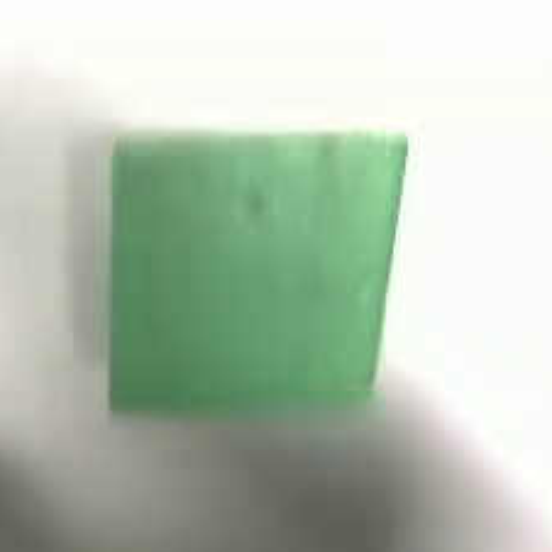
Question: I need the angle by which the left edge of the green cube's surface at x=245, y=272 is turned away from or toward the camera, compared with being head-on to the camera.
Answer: Toward the camera by 5 deg

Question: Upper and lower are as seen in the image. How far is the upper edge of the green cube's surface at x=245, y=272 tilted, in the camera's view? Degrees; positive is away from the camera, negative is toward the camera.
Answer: -12

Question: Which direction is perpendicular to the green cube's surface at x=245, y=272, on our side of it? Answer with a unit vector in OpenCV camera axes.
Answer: x=0.12, y=0.21, z=-0.97

